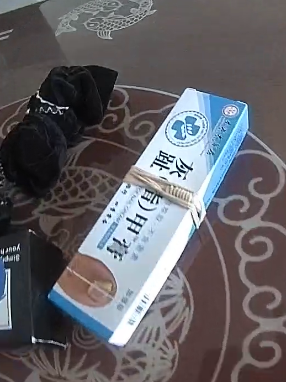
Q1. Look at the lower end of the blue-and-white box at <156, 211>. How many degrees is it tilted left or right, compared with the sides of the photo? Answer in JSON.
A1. {"direction": "left", "degrees": 30}

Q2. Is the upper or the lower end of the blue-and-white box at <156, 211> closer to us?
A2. Lower

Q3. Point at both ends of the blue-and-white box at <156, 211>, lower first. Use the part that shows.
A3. <85, 330> and <223, 90>

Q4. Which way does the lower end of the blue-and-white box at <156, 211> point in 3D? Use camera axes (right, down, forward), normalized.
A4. [-0.49, 0.82, -0.29]

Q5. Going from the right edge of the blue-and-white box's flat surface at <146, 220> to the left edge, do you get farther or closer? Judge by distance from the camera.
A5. Farther

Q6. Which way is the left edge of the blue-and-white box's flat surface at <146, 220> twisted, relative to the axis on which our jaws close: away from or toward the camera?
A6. Away

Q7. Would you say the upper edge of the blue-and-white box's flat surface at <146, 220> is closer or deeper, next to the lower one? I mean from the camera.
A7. Deeper

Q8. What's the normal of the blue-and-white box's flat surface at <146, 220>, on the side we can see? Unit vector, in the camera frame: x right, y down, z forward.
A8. [-0.26, -0.47, -0.85]

